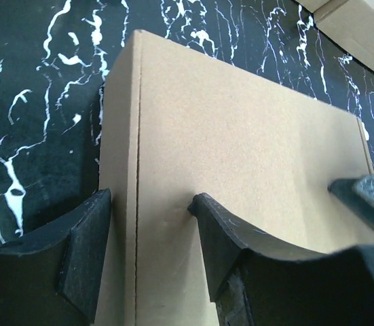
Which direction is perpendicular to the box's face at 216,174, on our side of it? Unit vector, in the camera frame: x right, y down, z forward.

x=0.55, y=-0.23, z=-0.80

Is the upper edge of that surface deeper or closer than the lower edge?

Deeper

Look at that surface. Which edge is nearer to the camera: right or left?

Left

